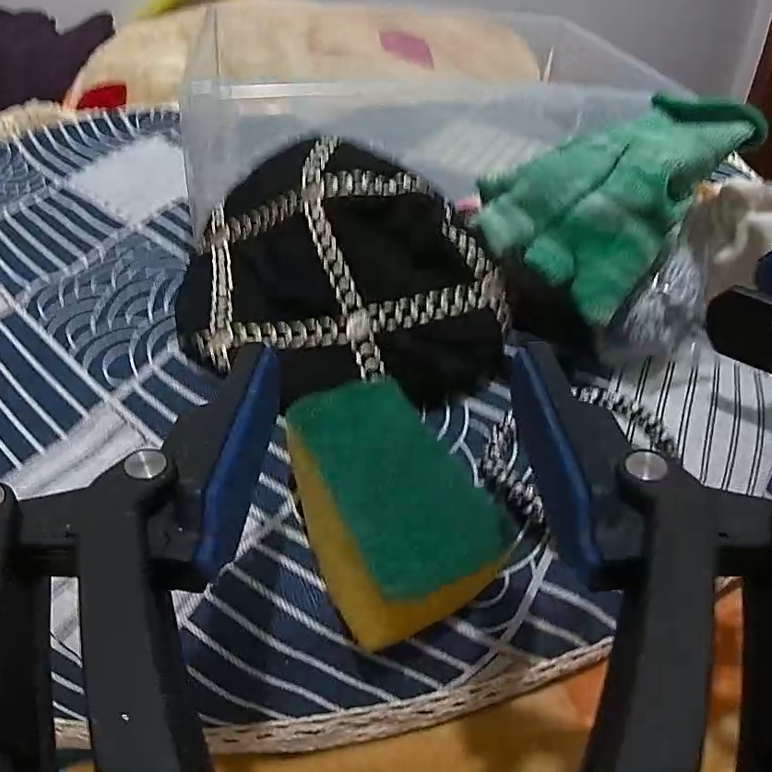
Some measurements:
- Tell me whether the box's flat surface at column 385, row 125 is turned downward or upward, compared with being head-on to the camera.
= down
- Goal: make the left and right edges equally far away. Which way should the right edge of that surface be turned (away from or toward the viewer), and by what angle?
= turn it 14 deg toward the viewer
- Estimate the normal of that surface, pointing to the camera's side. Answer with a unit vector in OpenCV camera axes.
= [0.22, 0.79, -0.58]
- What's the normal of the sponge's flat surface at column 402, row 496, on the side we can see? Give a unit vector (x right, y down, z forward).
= [0.07, -0.71, -0.70]
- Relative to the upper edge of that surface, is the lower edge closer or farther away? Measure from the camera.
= closer
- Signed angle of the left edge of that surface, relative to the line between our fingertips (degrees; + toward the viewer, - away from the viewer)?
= 4
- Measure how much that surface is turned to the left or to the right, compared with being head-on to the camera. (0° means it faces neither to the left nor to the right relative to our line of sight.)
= 6 deg right
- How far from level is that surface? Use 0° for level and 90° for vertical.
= 6 deg
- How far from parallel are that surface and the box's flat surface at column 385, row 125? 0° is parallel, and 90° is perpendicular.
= 82 deg
